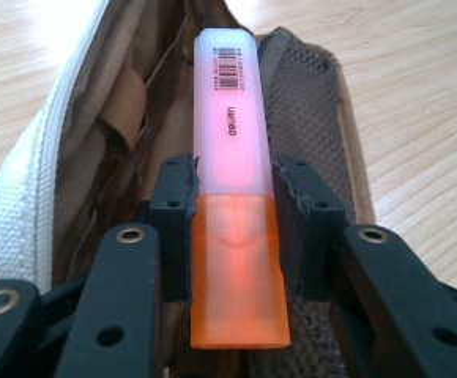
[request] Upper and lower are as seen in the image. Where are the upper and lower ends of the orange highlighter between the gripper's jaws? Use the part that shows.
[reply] [222, 27] and [245, 348]
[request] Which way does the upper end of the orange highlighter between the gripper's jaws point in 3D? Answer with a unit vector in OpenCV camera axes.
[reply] (-0.06, -0.93, 0.36)
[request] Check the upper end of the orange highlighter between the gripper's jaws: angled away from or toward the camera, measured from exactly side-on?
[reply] Away
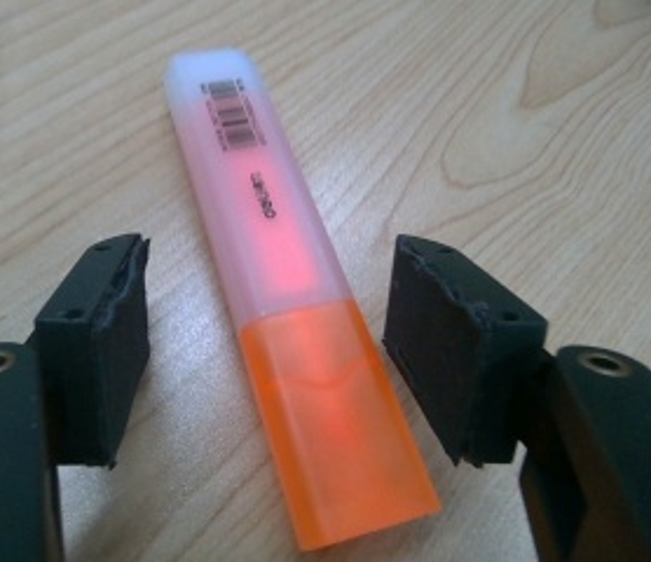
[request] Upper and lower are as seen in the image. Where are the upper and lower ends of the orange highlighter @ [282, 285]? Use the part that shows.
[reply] [193, 48] and [375, 531]
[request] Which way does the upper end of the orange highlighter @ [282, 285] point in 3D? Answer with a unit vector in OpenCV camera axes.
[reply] (-0.35, -0.85, 0.40)
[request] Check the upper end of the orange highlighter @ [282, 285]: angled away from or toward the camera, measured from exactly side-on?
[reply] Away
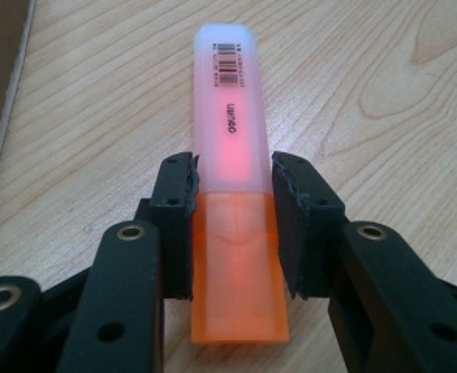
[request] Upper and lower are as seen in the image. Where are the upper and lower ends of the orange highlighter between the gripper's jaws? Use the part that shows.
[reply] [228, 24] and [237, 343]
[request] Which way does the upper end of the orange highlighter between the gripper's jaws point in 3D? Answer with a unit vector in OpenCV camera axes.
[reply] (-0.02, -0.89, 0.45)
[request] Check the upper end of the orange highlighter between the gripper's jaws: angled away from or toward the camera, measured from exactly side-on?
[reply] Away
